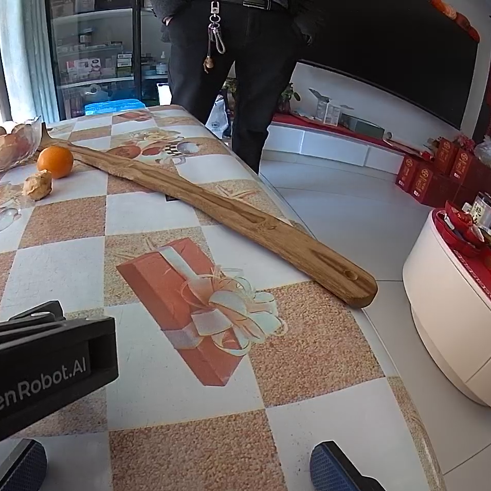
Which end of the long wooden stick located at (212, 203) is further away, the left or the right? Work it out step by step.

Ends: right (374, 297); left (37, 142)
Axis, left to right (right, down, forward): (0.77, 0.44, -0.46)
Result: Left.

